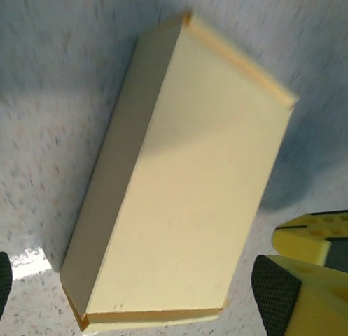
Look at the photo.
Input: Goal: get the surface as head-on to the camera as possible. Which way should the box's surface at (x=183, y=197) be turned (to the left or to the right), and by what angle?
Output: Turn it 41 degrees left
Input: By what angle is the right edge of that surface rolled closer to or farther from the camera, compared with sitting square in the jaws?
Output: 29 degrees farther
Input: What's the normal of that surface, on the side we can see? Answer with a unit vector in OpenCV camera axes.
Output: x=0.61, y=0.19, z=-0.77
